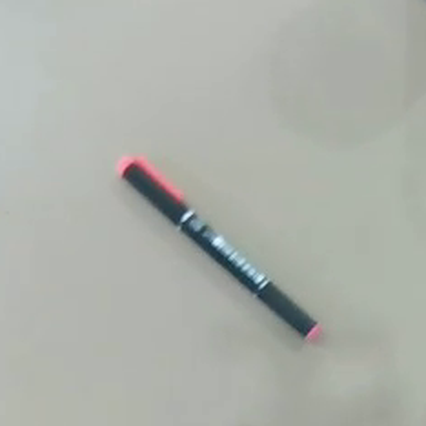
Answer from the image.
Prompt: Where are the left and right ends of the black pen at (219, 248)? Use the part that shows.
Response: (123, 158) and (316, 337)

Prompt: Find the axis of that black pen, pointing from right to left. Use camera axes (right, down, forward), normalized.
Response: x=-0.71, y=-0.64, z=0.30

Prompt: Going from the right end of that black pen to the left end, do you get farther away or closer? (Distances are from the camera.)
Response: farther away

